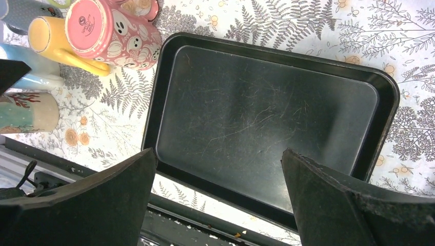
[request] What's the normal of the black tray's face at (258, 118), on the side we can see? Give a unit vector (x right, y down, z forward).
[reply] [-0.35, 0.07, -0.93]
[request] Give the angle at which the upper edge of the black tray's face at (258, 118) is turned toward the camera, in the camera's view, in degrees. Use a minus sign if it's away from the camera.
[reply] 3
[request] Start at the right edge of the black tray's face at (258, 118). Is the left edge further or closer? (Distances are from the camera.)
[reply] Further.
